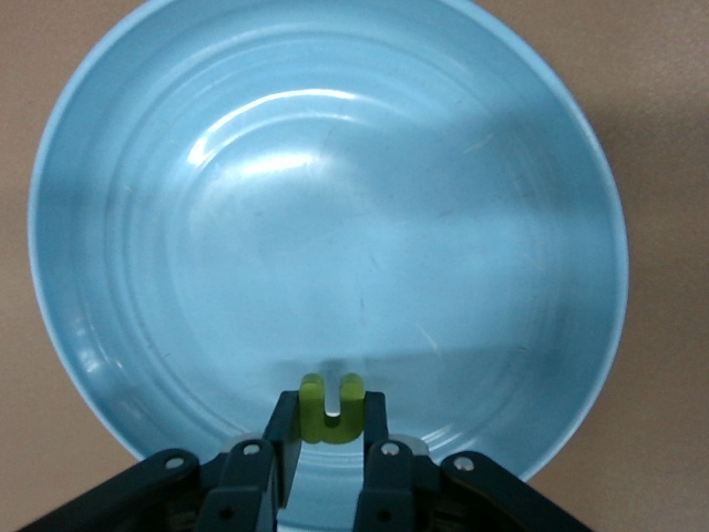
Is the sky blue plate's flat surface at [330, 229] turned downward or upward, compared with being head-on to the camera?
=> Downward.
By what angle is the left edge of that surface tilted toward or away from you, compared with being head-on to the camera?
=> 12° away from me.
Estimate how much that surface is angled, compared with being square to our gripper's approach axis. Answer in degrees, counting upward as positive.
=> -12
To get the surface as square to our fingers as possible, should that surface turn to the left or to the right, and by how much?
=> Turn it 8° to the right.
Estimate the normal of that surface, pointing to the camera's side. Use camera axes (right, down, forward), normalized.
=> [-0.15, 0.28, -0.95]
